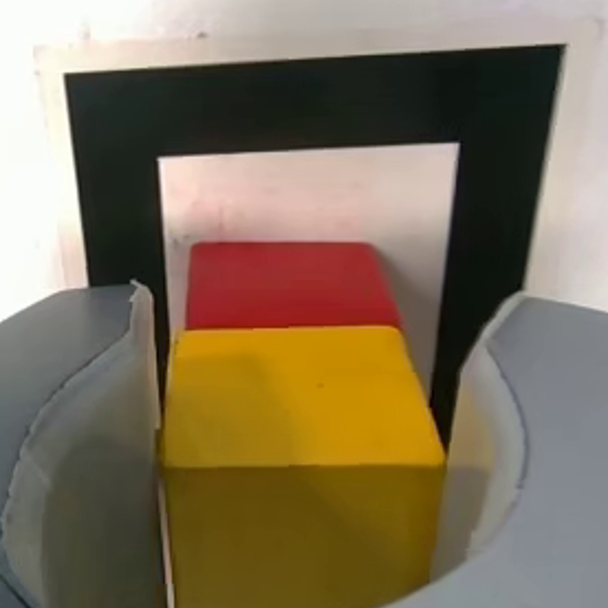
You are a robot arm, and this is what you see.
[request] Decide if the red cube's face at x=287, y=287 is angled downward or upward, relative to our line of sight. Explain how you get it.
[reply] Normal (right, down, forward): [0.05, -0.92, -0.38]
Result: upward
